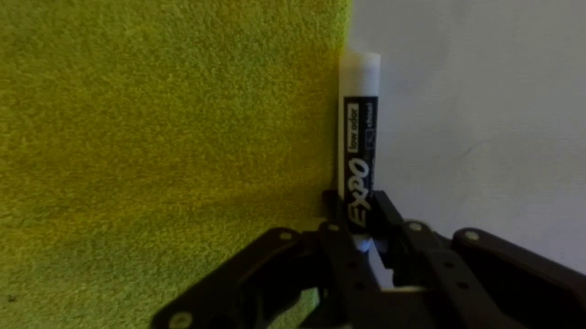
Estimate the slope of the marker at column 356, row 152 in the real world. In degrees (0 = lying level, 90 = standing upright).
2°.
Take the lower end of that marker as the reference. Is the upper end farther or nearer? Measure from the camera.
Nearer.
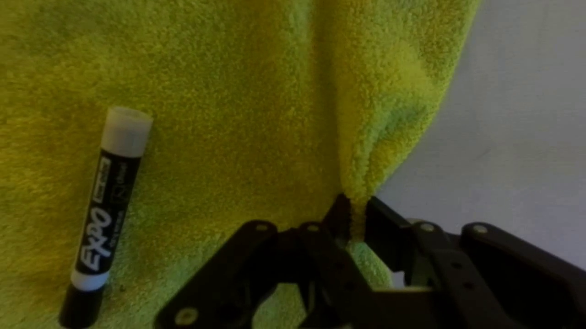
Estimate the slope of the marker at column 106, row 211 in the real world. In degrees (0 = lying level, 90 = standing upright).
2°.
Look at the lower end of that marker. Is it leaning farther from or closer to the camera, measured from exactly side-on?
Farther from the camera.
